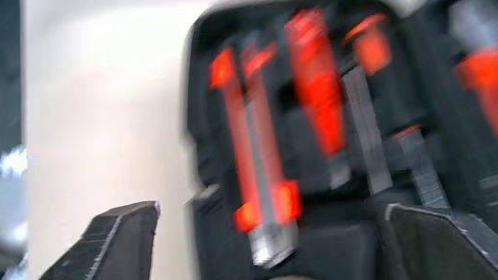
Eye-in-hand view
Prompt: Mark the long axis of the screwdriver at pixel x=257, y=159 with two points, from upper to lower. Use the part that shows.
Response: x=233, y=46 and x=280, y=265

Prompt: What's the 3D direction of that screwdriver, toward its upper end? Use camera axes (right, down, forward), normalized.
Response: (-0.17, -0.80, 0.57)

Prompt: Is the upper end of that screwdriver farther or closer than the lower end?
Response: farther

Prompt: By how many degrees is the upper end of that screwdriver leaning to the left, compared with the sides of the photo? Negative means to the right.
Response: 12

